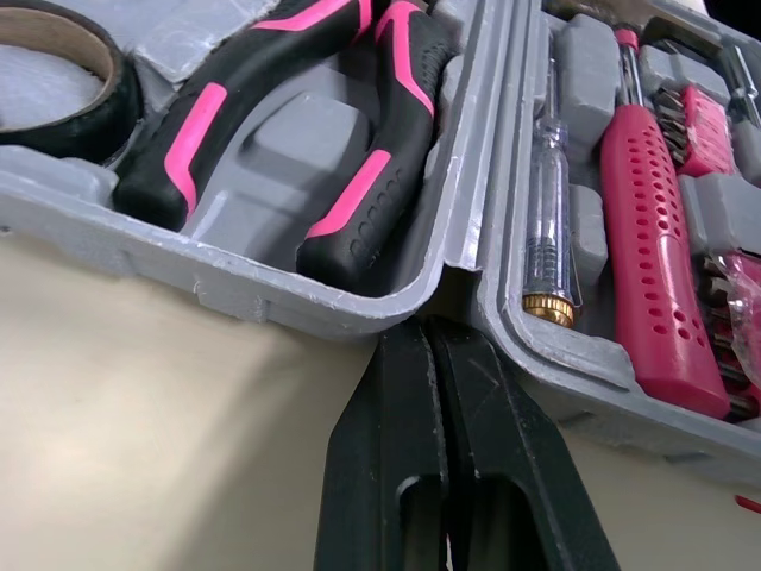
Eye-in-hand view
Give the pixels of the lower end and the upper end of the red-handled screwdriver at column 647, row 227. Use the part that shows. column 672, row 418 and column 619, row 29
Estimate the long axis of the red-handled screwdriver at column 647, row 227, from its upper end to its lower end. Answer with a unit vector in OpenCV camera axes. [-0.24, 0.77, -0.58]
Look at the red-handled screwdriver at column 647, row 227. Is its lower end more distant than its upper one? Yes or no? no
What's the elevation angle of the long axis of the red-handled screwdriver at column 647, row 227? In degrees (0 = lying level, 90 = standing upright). 0 degrees
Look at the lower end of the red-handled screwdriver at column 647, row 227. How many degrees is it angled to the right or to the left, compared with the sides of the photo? right by 8 degrees
